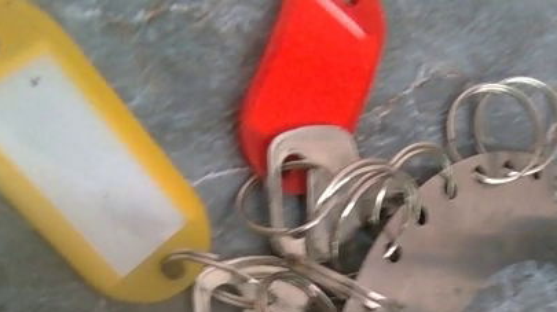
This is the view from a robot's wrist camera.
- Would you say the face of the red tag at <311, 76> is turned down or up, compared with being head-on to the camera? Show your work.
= Normal (right, down, forward): x=0.49, y=-0.23, z=-0.84
Result: up
